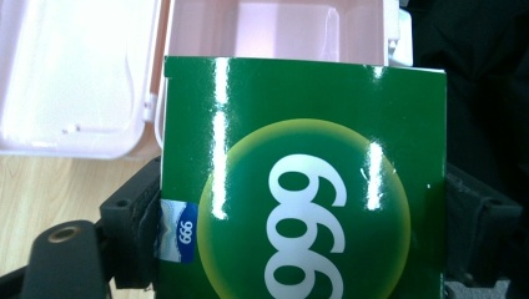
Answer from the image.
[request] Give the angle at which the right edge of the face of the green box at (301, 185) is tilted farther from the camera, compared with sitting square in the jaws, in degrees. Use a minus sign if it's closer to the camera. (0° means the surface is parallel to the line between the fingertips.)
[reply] -1
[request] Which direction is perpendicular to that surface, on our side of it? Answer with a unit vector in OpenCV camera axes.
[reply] x=-0.01, y=-0.03, z=-1.00
